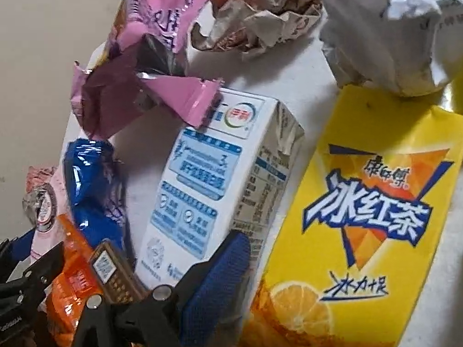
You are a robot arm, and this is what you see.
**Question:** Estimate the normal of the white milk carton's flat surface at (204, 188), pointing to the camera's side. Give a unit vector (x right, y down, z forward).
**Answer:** x=-0.55, y=-0.26, z=-0.79

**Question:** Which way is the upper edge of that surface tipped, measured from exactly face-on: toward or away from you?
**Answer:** Away

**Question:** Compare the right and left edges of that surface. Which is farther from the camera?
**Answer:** Left

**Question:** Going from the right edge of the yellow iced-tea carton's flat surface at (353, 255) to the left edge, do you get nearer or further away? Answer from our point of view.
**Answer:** Further away

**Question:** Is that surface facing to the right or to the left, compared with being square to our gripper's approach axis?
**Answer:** Left

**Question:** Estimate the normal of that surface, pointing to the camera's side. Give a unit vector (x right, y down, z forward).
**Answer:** x=-0.55, y=-0.27, z=-0.79

